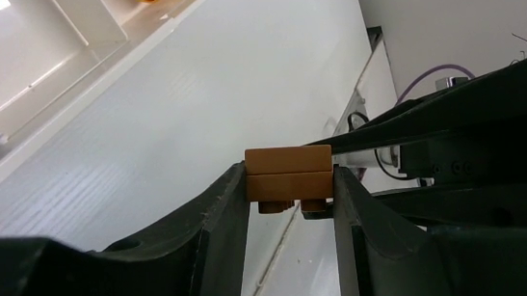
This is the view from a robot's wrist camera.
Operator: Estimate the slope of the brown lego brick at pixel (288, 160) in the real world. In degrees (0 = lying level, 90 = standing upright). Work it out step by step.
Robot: Ends: right (331, 157); left (245, 163)
Axis, left to right (right, down, forward): [0.99, -0.06, -0.13]
Up: [0.82, -0.03, -0.58]
Result: 62°
